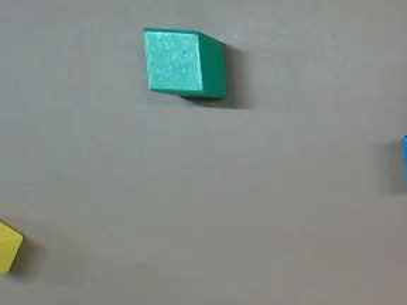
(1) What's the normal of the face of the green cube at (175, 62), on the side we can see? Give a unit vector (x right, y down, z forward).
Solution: (-0.41, 0.02, -0.91)
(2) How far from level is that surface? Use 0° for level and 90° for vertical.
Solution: 1 degree
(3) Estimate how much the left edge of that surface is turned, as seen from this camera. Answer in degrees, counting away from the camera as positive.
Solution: 26
